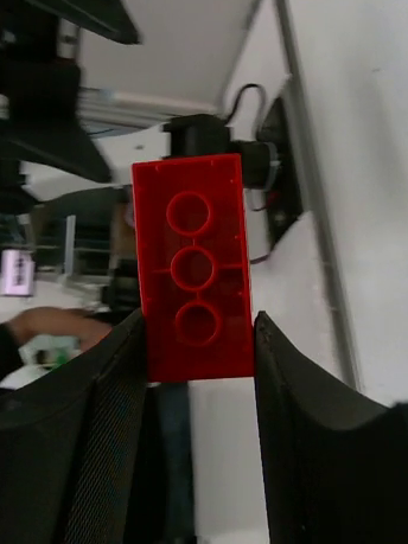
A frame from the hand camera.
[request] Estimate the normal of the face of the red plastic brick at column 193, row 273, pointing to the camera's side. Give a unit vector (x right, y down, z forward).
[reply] [-0.16, 0.03, -0.99]
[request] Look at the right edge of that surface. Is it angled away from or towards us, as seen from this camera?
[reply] towards
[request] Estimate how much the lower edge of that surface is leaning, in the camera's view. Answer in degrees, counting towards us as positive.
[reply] -2
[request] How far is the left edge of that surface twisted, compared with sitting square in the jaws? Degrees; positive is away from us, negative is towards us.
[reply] 7
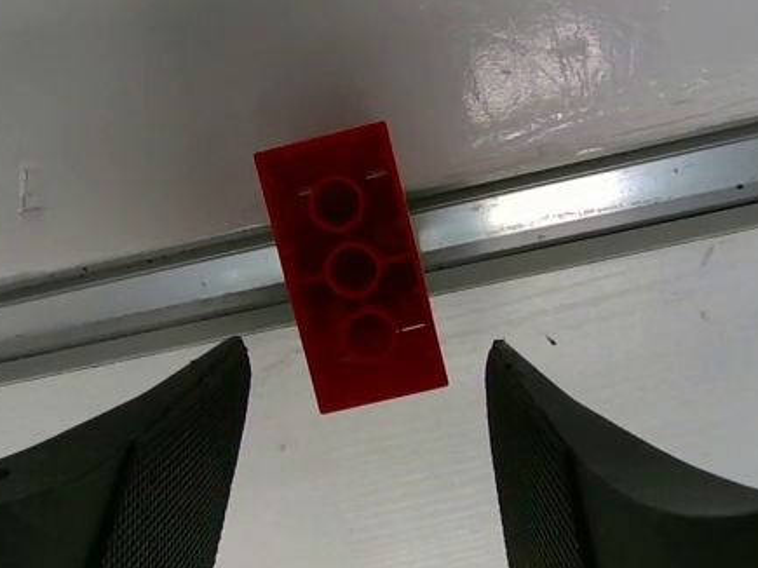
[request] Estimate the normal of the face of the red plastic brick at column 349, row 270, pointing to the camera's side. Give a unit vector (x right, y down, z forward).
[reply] [-0.02, 0.14, -0.99]
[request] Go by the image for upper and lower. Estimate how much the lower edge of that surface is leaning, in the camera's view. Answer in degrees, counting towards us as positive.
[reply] -7
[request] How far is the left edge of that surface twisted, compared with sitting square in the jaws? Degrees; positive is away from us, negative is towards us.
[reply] 0
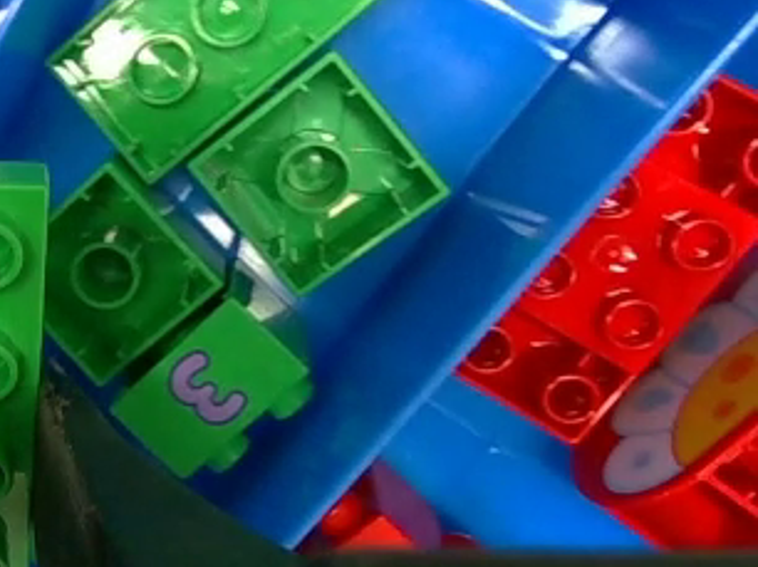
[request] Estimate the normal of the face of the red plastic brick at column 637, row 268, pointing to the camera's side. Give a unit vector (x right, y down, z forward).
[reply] [0.11, 0.21, -0.97]
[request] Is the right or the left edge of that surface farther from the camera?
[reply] right
